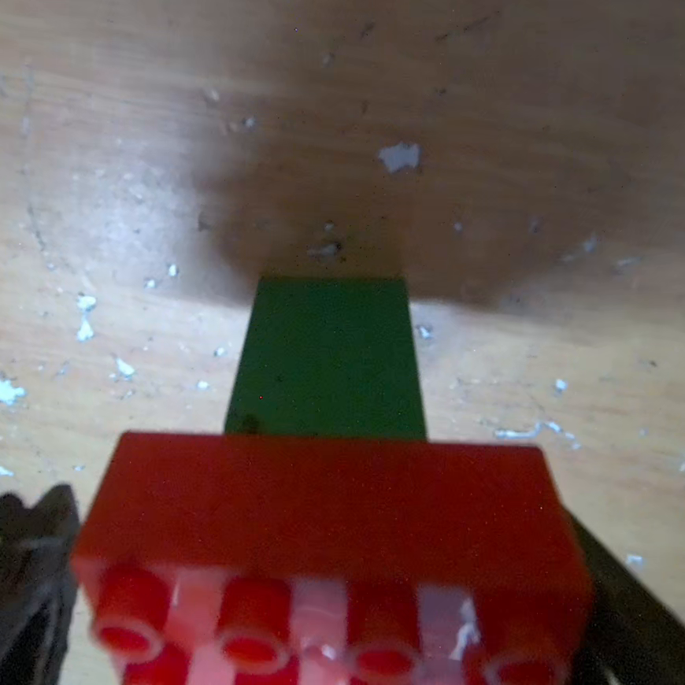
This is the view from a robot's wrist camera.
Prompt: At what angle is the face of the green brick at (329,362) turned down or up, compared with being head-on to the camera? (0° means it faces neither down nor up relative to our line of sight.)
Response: Up by 42°

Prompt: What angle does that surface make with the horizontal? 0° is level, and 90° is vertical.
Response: 85°

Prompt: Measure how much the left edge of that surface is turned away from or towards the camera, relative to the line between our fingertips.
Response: Away from the camera by 3°

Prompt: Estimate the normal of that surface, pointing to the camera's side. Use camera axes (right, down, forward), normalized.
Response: (0.03, -0.70, -0.72)

